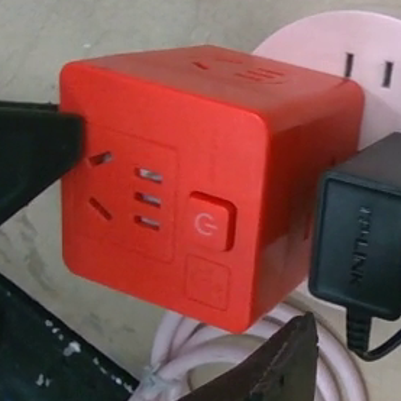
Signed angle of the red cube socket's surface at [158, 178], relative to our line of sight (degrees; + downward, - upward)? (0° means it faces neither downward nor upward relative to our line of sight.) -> 17
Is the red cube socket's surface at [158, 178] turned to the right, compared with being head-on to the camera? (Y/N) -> N
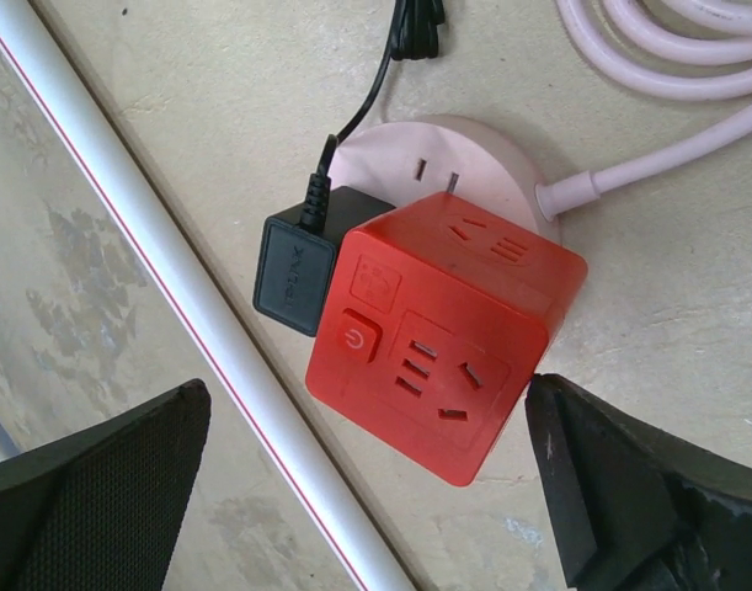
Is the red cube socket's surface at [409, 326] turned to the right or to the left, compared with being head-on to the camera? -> left
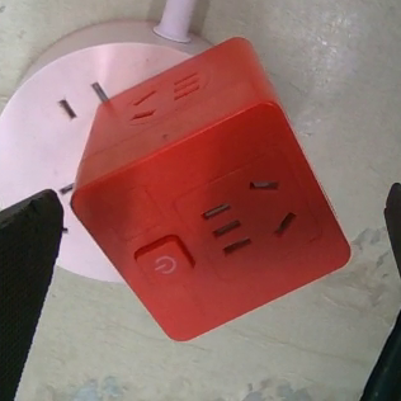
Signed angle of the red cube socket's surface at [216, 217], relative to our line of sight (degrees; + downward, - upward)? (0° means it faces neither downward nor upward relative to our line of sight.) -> 33
